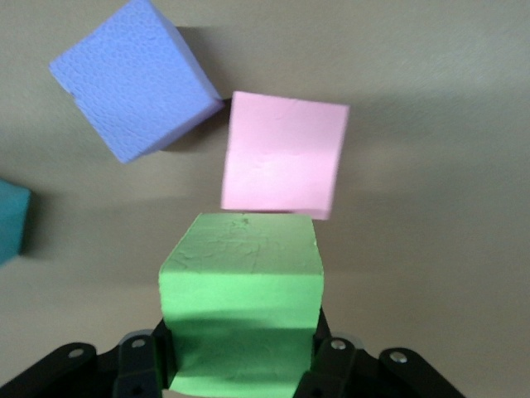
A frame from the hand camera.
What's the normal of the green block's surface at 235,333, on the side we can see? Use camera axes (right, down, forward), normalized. [-0.04, 0.33, -0.94]
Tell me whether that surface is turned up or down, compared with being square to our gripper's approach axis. down
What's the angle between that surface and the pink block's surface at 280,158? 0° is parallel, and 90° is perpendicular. 4°
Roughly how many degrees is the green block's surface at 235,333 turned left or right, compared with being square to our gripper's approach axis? left by 2°
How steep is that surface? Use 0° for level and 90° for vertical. 4°
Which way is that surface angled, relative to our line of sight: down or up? down
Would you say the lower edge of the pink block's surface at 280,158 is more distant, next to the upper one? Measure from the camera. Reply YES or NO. YES
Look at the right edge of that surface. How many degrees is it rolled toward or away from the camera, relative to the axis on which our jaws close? away from the camera by 1°
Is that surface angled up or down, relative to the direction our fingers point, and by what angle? down by 11°
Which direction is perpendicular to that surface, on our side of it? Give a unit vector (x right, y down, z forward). [0.00, 0.27, -0.96]
